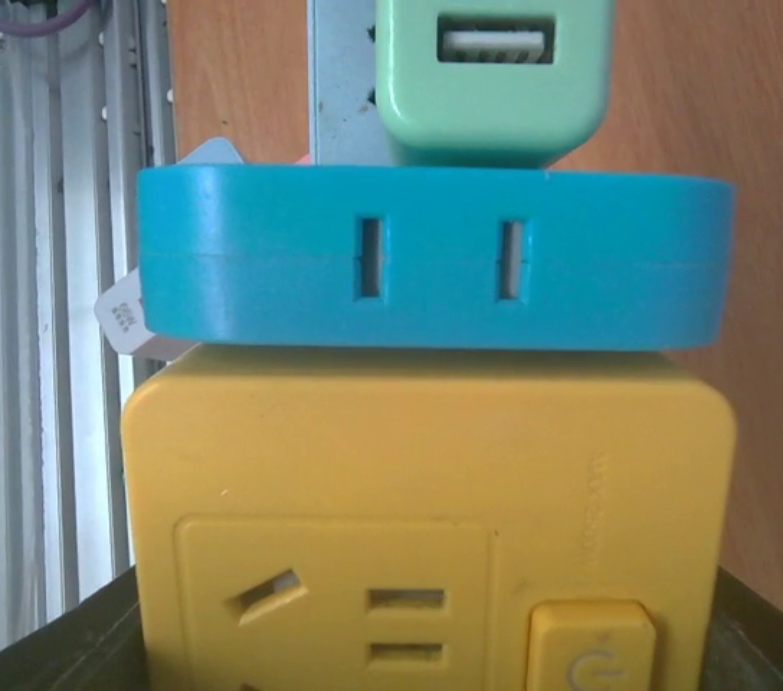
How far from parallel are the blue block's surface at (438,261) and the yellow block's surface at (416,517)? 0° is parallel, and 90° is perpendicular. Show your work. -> Normal (right, down, forward): (-0.03, 0.19, -0.98)
Other normal: (-0.03, 0.20, -0.98)
Result: 1°.
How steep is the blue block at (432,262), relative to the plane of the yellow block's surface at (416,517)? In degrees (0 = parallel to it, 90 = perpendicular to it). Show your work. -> Ends: right (730,259); left (140,266)
Axis, left to right (right, down, forward): (1.00, -0.01, -0.04)
Other normal: (-0.03, 0.20, -0.98)
Result: 0°.
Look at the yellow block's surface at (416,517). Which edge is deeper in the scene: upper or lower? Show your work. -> Normal (right, down, forward): (-0.03, 0.20, -0.98)
Result: Lower.
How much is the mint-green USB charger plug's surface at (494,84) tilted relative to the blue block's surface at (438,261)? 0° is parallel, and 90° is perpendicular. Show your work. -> Normal (right, down, forward): (-0.04, 0.20, -0.98)
Other normal: (-0.03, 0.19, -0.98)
Result: 1°.
